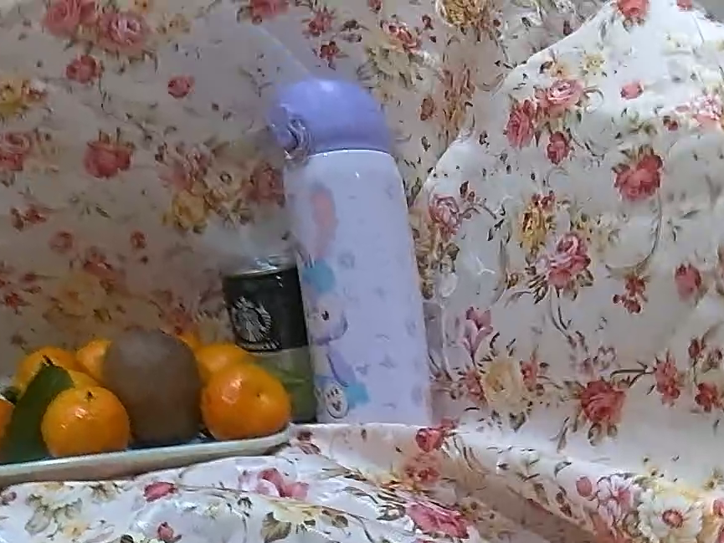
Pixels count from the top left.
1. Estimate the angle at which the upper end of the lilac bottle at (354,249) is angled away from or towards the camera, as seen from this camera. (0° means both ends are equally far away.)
away by 5°
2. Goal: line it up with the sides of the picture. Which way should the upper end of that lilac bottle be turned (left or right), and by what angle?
turn it right by 10°
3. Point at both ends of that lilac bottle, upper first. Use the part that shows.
(314,75) and (379,427)
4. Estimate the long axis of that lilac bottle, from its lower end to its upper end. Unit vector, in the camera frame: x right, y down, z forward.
[-0.13, -0.99, 0.05]
